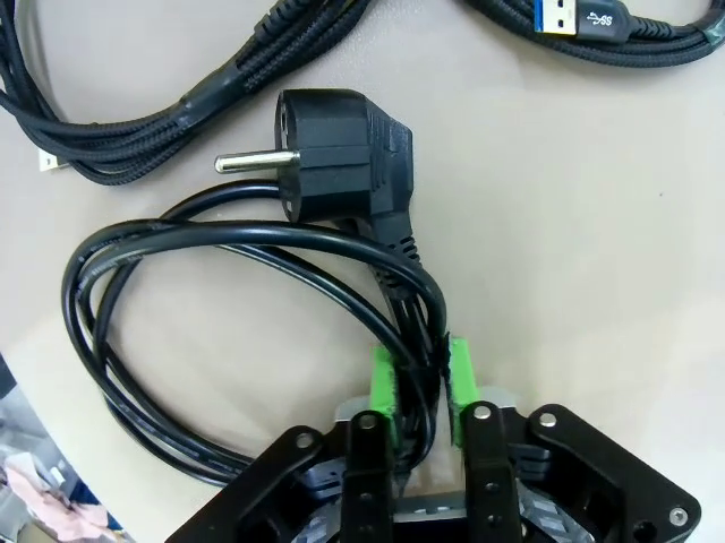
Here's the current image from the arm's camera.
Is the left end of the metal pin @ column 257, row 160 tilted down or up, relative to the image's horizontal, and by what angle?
5° down

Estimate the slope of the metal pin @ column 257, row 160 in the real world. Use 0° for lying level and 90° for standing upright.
9°

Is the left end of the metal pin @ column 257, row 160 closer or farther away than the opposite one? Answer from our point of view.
farther away

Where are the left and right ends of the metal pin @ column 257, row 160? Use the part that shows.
column 215, row 165 and column 299, row 157

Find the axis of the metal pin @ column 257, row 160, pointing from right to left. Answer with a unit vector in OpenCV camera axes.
[-0.98, -0.02, 0.21]

